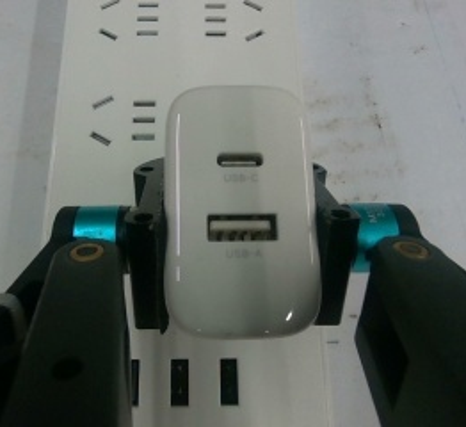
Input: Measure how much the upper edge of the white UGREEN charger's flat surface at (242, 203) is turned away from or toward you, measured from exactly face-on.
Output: 14° away.
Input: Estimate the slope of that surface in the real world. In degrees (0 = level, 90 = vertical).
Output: 4°.
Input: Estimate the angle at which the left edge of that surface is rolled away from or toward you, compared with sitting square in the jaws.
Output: 1° away.
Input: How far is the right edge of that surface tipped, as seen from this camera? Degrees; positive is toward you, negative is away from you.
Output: -7
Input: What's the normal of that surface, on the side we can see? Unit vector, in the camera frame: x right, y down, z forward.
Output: [0.09, -0.21, -0.97]
